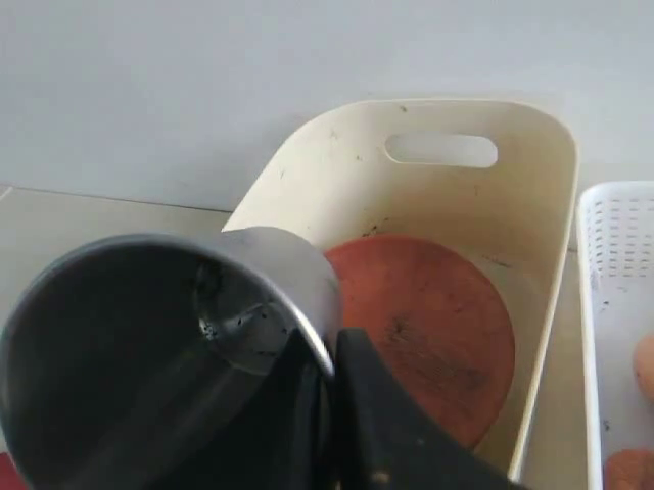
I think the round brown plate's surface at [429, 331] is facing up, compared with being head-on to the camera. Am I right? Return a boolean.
true

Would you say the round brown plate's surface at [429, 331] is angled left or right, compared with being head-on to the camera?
left

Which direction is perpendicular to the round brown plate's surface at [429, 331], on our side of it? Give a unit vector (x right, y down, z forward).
x=-0.38, y=-0.57, z=-0.73

